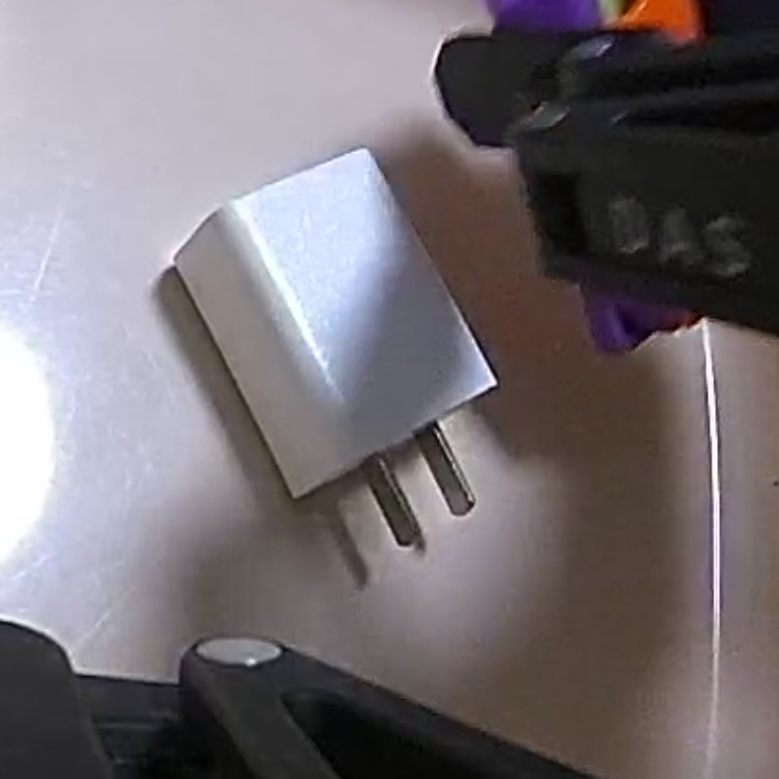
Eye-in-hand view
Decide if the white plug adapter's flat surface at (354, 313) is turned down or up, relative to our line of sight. Up.
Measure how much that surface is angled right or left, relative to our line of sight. Right by 28 deg.
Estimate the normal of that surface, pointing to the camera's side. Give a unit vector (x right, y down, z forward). x=0.46, y=-0.29, z=-0.83
